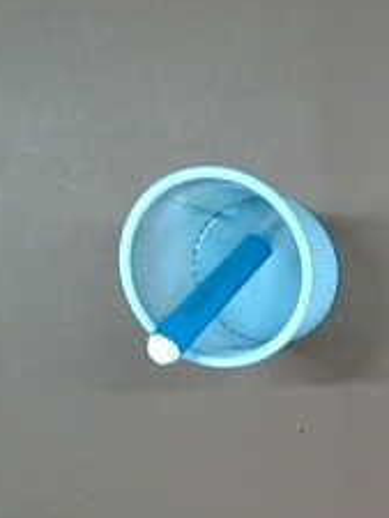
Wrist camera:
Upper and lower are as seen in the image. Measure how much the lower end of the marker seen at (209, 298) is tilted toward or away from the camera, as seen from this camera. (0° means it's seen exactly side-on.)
45 degrees toward the camera
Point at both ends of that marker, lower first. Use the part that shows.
(154, 359) and (264, 237)
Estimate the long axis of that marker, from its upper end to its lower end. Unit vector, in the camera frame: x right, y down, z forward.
(-0.49, 0.50, -0.71)
